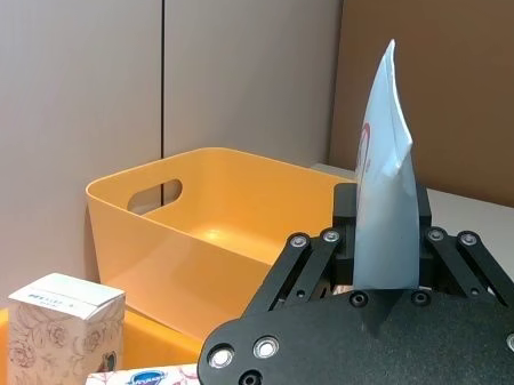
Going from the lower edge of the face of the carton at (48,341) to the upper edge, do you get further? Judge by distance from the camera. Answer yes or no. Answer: no
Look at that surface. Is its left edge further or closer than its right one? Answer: further
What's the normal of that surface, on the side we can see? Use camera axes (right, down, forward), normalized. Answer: x=-0.44, y=0.31, z=-0.84
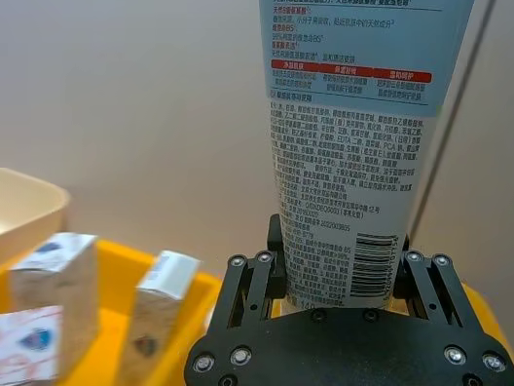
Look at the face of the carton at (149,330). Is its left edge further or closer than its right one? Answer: further
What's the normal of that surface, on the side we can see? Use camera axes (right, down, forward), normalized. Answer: x=-0.20, y=0.31, z=-0.93
